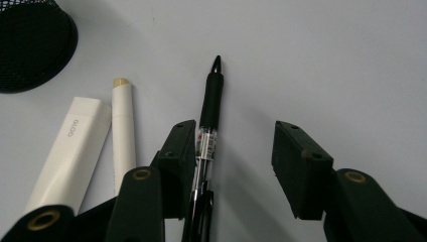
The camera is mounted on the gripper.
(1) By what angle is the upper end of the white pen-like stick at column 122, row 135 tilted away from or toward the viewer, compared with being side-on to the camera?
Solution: 21 degrees away from the viewer
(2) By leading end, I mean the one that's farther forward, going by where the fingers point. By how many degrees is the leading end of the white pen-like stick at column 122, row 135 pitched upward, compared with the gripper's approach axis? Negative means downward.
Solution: 52
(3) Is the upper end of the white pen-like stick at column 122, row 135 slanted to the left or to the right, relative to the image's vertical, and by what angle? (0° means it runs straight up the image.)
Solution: 1 degree to the left
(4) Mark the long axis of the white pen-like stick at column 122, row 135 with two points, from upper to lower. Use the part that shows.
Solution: column 121, row 78 and column 124, row 194
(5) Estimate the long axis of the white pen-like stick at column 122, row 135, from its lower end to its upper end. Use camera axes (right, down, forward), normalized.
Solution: [-0.17, -0.92, 0.35]
